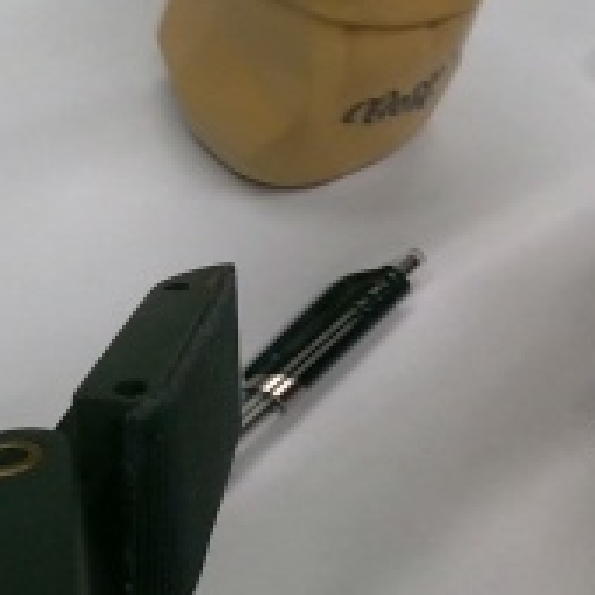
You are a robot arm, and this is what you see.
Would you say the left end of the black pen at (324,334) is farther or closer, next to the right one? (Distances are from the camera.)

Closer.

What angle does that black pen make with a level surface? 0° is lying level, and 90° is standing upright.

0 degrees.

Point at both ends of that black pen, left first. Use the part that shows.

(229,420) and (417,249)

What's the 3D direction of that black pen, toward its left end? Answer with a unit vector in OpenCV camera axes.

(-0.67, 0.57, -0.47)

